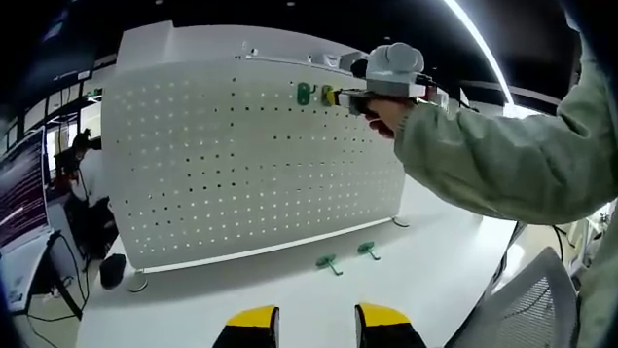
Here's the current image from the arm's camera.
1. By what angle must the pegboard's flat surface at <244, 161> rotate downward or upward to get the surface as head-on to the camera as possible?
Turn it up by 9°
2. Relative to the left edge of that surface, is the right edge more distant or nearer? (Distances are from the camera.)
More distant
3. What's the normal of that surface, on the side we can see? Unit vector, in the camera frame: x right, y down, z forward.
[0.47, 0.23, -0.85]
